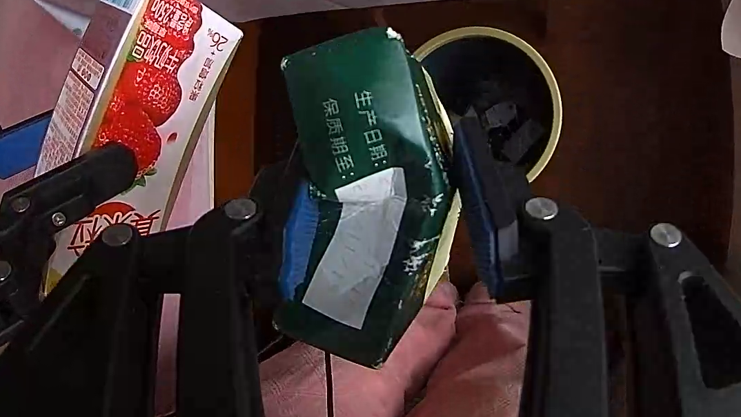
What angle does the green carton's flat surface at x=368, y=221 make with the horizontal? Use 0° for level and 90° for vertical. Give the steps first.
Normal (right, down, forward): x=-0.17, y=0.11, z=-0.98
Up: x=-0.40, y=0.18, z=-0.90
Result: 15 degrees

